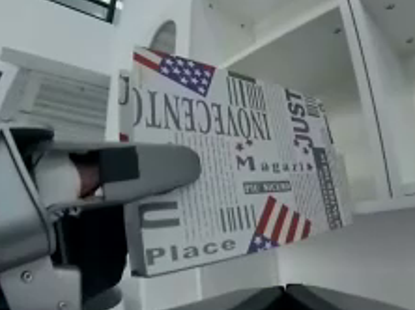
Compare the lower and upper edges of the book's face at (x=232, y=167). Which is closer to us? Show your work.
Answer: Normal (right, down, forward): (0.50, -0.31, -0.81)
Result: the lower edge
